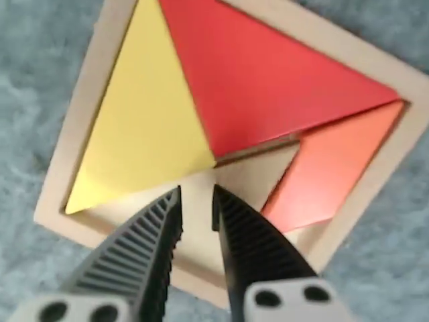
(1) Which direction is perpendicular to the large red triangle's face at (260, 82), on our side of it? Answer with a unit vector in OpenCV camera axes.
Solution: (-0.07, 0.35, -0.94)
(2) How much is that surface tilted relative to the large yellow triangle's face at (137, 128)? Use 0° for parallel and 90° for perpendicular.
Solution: 1°.
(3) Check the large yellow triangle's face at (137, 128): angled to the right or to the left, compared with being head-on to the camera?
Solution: Left.
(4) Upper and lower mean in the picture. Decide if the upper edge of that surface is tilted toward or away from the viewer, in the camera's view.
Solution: Toward.
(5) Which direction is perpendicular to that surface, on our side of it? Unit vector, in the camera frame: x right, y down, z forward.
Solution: (-0.07, 0.36, -0.93)
